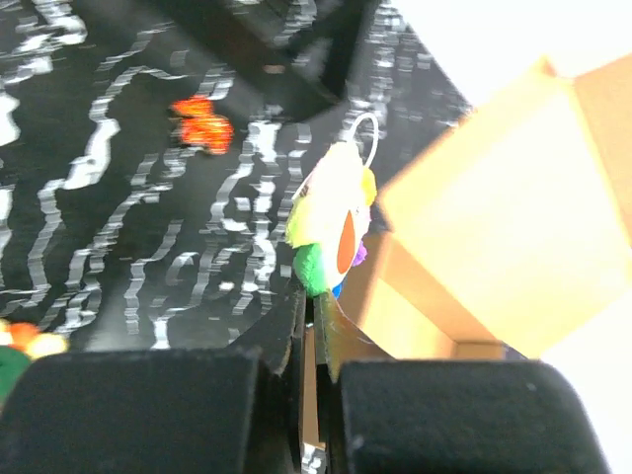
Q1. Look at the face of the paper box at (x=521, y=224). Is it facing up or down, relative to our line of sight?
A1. down

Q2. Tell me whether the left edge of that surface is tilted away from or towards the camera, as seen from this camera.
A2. towards

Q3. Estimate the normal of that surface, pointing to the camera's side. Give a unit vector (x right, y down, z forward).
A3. [0.21, 0.54, -0.82]

